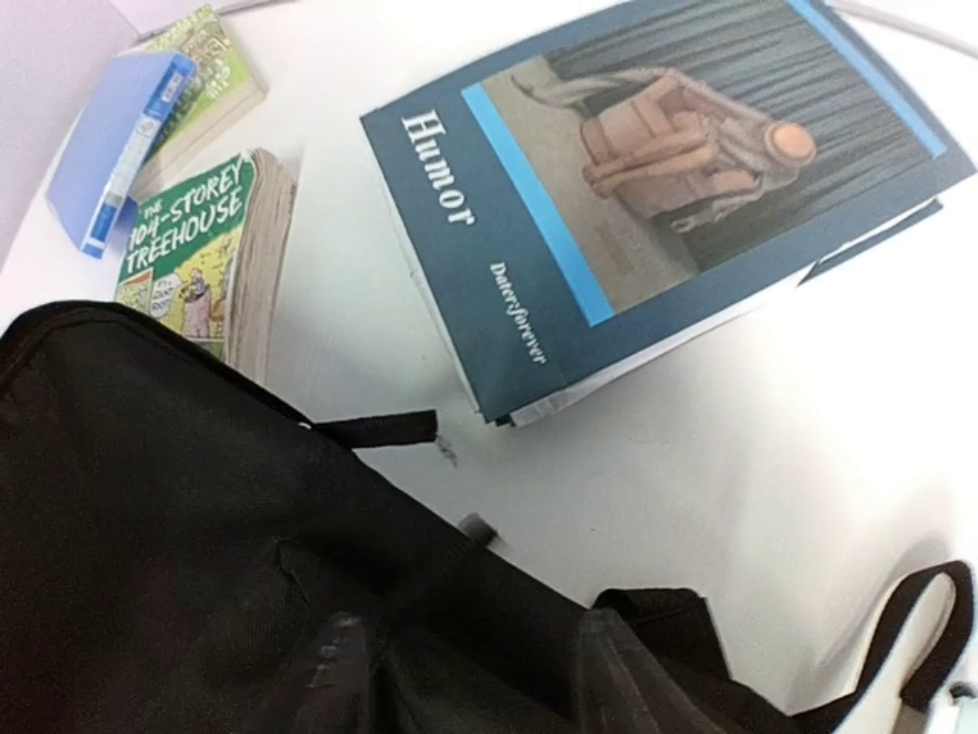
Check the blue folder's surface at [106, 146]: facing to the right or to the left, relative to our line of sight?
Left.
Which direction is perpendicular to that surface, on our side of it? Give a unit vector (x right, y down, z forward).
x=-0.43, y=-0.16, z=-0.89
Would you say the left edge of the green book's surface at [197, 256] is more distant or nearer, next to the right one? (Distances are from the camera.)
More distant.
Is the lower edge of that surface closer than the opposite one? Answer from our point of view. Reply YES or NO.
YES
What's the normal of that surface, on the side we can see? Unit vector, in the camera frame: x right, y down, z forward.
x=-0.31, y=-0.22, z=-0.93
